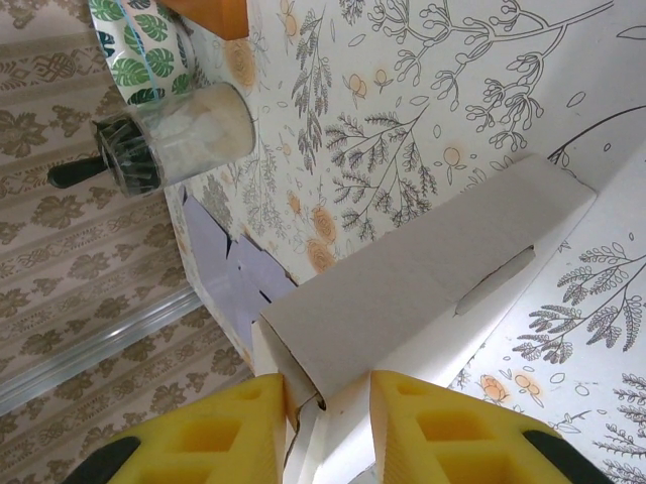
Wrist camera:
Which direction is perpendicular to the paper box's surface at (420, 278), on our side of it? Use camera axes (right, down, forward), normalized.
(0.13, -0.61, -0.78)
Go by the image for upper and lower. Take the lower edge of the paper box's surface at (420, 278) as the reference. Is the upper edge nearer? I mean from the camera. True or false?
False
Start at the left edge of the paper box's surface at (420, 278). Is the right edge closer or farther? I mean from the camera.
Farther
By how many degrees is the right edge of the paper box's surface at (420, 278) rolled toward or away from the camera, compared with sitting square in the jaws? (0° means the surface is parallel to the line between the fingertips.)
9° away
